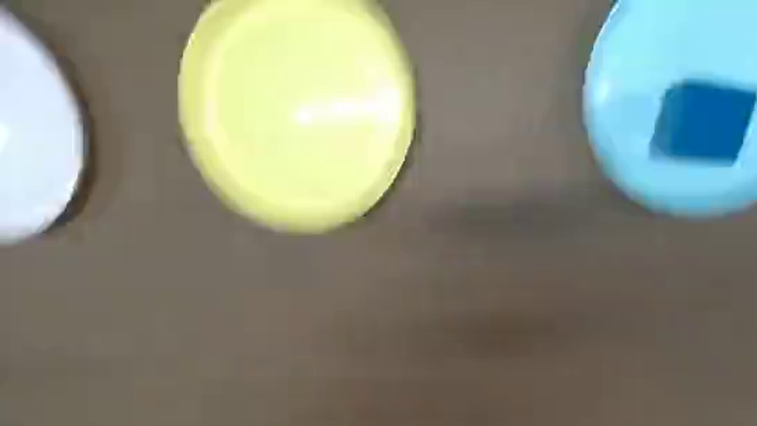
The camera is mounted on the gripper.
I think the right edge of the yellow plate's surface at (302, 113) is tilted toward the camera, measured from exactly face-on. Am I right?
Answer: Yes
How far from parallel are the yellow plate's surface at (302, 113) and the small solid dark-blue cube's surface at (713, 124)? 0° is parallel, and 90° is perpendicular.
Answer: 2°
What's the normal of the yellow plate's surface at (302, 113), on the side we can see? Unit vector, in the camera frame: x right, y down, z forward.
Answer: x=-0.20, y=0.09, z=-0.97
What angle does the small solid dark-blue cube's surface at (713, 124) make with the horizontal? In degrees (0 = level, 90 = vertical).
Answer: 2°
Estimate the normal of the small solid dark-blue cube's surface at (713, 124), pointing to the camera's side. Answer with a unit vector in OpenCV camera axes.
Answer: x=-0.16, y=0.08, z=-0.98
